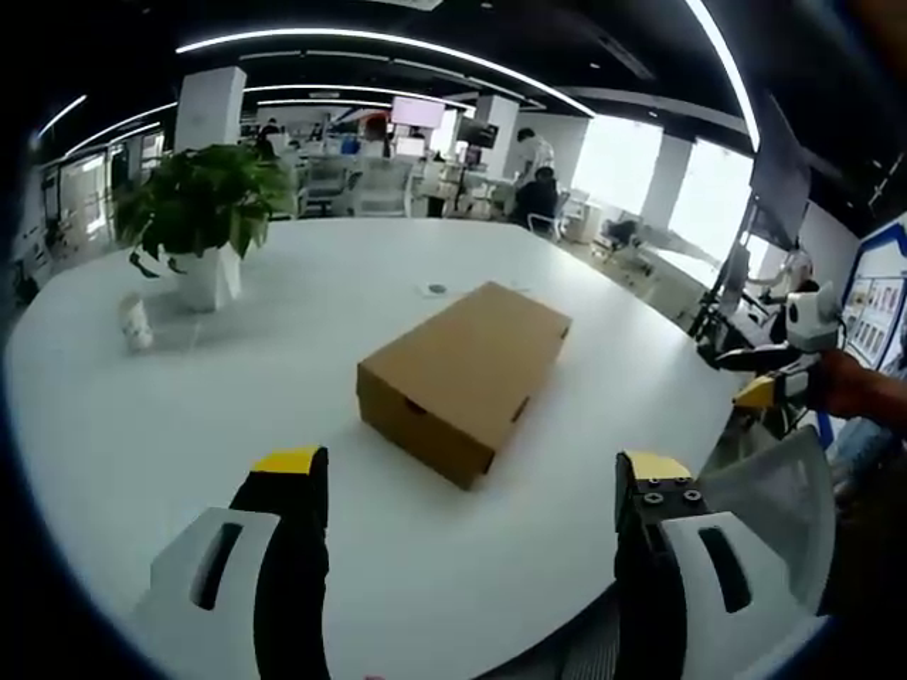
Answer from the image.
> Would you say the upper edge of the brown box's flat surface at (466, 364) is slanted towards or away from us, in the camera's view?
away
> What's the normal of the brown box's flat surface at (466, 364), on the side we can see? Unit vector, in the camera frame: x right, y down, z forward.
(0.18, -0.79, -0.59)
